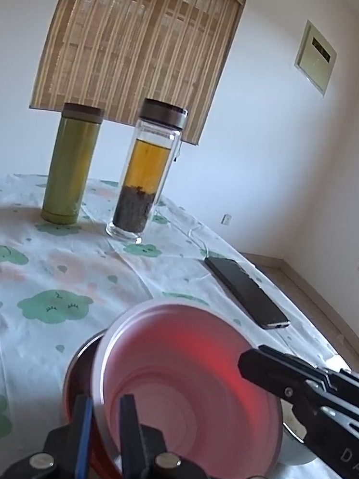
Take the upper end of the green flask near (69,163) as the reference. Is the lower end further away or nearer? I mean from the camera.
Further away.

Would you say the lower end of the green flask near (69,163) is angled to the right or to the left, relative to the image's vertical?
To the left.

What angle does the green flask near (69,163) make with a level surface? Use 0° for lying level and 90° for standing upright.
87°.

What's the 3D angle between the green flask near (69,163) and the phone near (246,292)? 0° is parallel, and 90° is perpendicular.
86°.

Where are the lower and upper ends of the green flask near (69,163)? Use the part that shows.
(59,224) and (82,104)

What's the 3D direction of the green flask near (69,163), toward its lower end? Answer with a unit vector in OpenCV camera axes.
[-0.33, 0.89, 0.30]

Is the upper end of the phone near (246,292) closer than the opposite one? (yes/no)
No.

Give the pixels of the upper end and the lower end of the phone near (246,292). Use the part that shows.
(208,254) and (282,331)

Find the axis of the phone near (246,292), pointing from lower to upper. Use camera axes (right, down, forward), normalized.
[-0.56, -0.51, 0.65]

